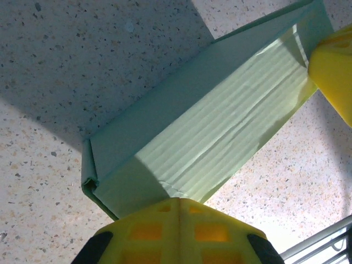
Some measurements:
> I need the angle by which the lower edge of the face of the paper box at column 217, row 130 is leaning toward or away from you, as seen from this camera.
5 deg away
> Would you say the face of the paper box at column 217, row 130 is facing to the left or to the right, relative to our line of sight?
right
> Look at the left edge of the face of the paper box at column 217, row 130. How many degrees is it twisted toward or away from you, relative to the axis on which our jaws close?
23 deg toward
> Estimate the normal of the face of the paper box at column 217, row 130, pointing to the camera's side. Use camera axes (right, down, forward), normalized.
[0.37, 0.08, -0.93]
